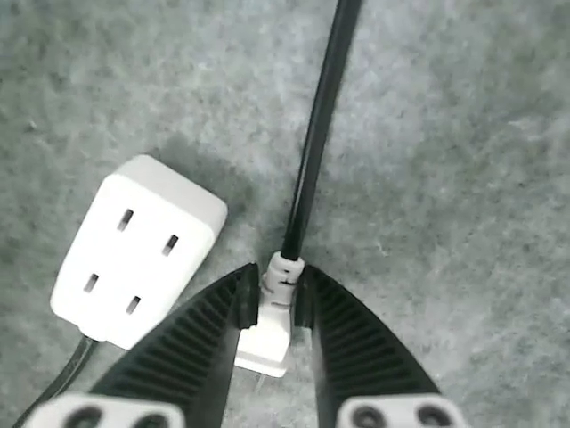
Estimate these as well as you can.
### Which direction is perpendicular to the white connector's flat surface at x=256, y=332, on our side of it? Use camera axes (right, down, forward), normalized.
x=-0.18, y=0.21, z=-0.96

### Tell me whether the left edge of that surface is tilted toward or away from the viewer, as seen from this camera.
away

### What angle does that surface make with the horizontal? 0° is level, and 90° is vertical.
13°

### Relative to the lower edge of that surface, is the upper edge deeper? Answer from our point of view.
no

